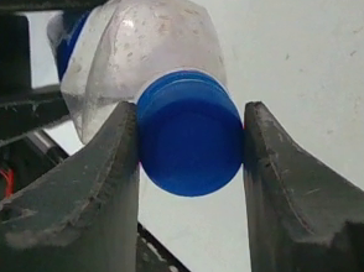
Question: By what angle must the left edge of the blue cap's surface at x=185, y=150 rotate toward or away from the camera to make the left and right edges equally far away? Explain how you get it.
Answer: Normal (right, down, forward): [0.02, 0.38, -0.92]
Result: Turn it away from the camera by 2 degrees.

